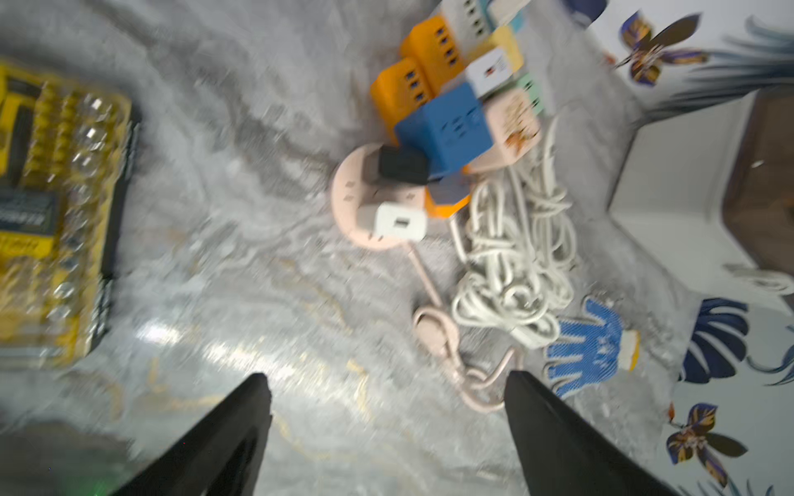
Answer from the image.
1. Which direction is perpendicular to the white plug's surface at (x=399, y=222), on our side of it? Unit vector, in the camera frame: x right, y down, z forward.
(0.38, 0.24, -0.89)
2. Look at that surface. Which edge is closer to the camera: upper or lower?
the upper edge
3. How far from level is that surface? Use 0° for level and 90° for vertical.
8°
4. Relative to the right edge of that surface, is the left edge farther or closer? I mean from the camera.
closer
